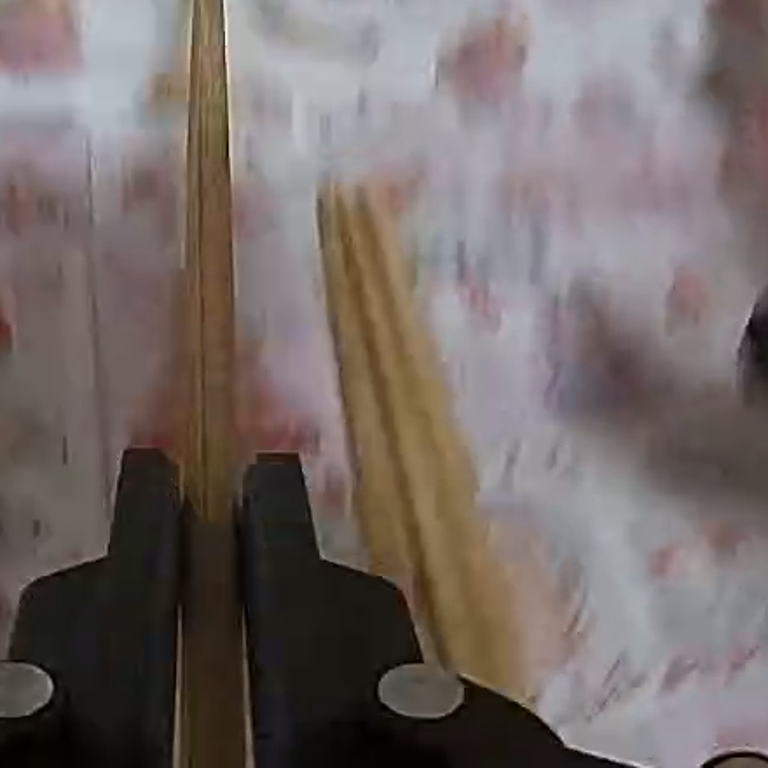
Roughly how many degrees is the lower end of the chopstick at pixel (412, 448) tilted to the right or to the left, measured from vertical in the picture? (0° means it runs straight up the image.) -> Right by 15 degrees.
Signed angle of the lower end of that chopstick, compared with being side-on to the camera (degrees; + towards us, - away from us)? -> 31
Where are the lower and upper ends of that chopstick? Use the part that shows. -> (482, 711) and (336, 185)
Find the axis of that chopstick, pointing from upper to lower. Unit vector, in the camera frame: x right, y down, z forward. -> (0.23, 0.81, -0.54)
